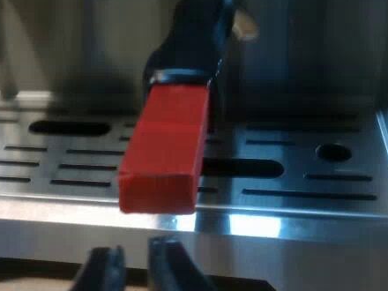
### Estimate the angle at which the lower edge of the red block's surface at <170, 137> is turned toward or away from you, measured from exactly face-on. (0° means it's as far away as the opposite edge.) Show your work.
Normal (right, down, forward): [-0.04, -0.82, -0.58]
Result: 56° toward.

